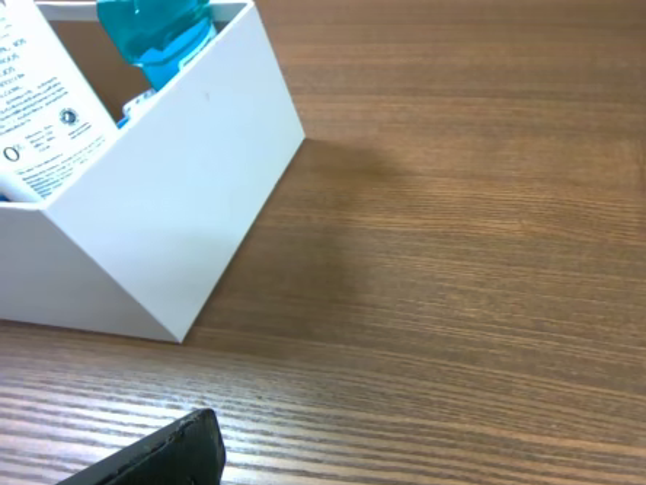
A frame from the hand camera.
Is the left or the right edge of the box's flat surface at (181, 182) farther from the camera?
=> The right edge
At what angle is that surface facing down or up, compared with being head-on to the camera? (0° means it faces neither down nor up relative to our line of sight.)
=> Down by 6 degrees
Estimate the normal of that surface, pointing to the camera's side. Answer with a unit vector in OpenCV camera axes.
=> x=0.90, y=0.11, z=-0.42
